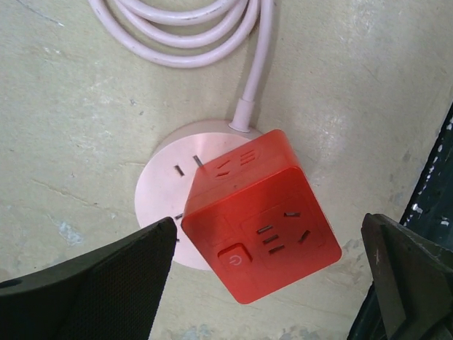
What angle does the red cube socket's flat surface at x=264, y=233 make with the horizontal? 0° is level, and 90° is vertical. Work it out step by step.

Normal (right, down, forward): (-0.06, 0.37, -0.93)
Up: (-0.04, 0.39, -0.92)
Result: 1°

